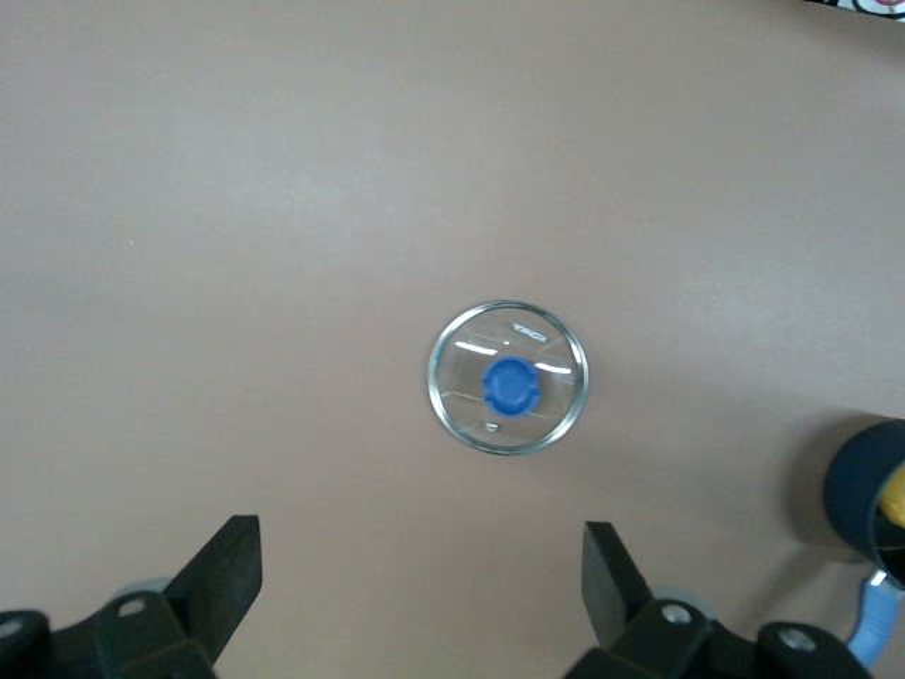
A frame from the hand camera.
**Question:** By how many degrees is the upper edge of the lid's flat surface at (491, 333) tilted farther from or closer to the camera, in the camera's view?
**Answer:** 6° closer.

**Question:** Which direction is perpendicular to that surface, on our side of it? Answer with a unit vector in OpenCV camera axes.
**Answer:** x=-0.04, y=0.11, z=-0.99

